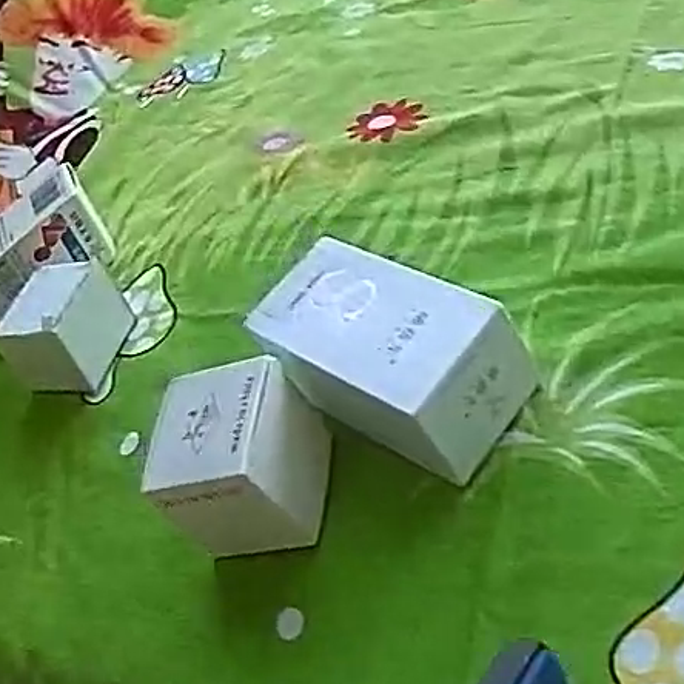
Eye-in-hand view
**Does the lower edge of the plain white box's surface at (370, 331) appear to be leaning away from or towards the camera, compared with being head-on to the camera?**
Towards.

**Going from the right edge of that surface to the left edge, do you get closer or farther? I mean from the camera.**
Farther.

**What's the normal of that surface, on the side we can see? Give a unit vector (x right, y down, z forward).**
(-0.44, -0.62, -0.65)

